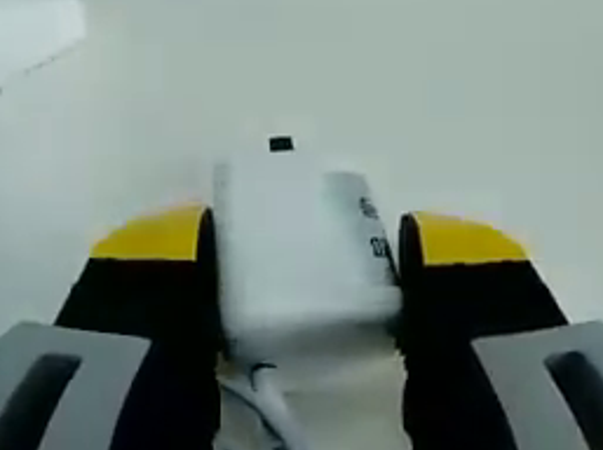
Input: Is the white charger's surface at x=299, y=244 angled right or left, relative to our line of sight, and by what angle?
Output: 0°
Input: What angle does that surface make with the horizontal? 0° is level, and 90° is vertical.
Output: 5°
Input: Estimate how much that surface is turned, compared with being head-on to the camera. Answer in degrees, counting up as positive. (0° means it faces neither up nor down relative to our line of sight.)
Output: 41
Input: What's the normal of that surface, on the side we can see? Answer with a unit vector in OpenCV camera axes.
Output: [0.00, -0.68, -0.73]
